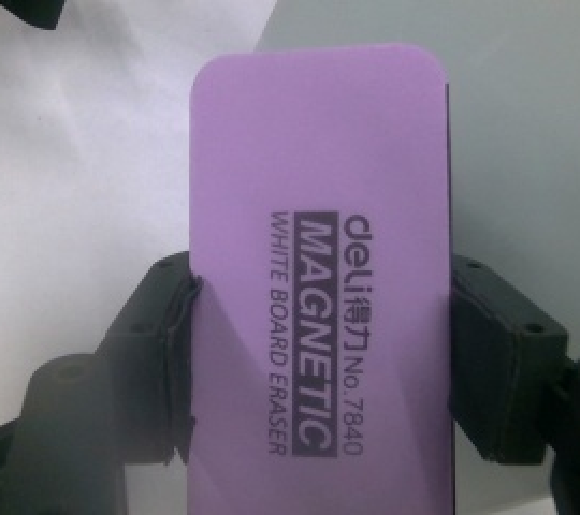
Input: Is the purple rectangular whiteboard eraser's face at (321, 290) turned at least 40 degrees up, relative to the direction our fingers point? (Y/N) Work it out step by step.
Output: Normal (right, down, forward): [-0.12, -0.03, -0.99]
Fingers: [-0.04, -0.30, 0.95]
Result: N
